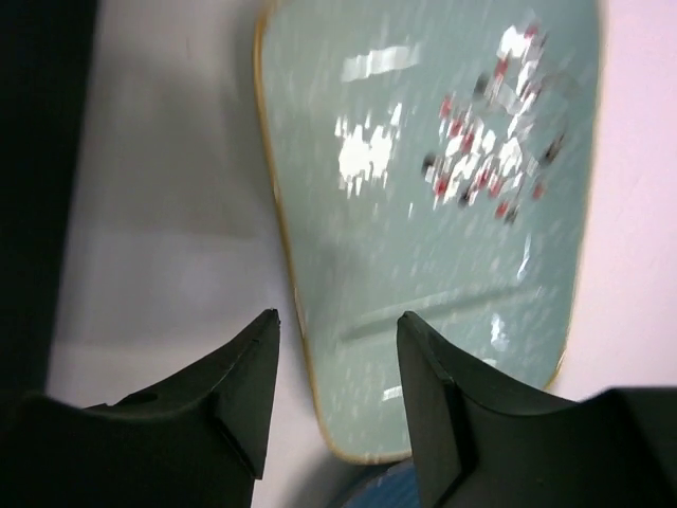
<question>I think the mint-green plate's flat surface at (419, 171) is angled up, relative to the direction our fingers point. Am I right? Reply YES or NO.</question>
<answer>YES</answer>
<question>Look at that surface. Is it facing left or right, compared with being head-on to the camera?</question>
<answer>right</answer>
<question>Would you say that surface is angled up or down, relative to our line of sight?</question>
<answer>down</answer>
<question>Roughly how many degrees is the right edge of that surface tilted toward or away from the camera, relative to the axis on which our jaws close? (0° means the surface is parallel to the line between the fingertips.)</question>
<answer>14 deg away</answer>
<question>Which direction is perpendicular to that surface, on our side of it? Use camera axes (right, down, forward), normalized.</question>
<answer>(0.24, 0.39, -0.89)</answer>
